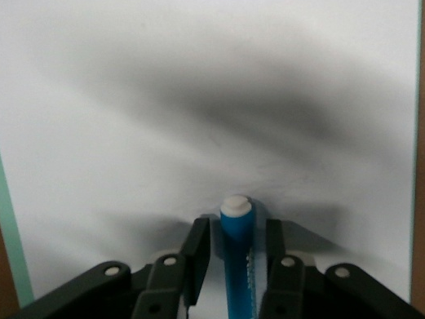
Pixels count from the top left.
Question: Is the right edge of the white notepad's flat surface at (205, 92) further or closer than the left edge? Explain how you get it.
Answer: Normal (right, down, forward): x=-0.20, y=0.30, z=-0.93
Result: Closer.

